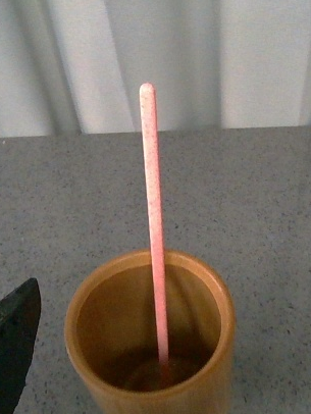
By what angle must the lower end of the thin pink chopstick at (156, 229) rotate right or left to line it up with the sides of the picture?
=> turn it left by 4 degrees
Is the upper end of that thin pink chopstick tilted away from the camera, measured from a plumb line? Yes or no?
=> yes
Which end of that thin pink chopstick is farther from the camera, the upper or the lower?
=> lower
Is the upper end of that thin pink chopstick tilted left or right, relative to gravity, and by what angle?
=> right by 5 degrees
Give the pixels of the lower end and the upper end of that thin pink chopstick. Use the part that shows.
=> (165, 383) and (147, 83)
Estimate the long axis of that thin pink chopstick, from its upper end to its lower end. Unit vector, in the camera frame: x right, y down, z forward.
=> x=0.06, y=0.95, z=0.32
